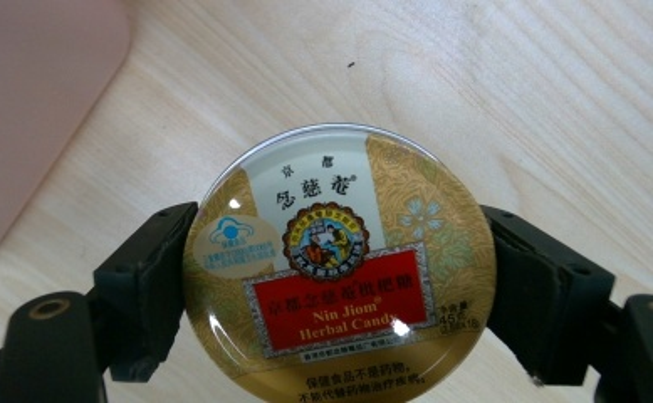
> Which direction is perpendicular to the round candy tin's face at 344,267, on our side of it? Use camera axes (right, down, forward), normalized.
x=0.07, y=0.23, z=-0.97
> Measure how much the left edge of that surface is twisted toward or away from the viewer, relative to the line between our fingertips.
1° away from the viewer
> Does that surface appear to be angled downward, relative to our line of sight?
yes
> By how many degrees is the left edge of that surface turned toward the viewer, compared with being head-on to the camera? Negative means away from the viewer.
7
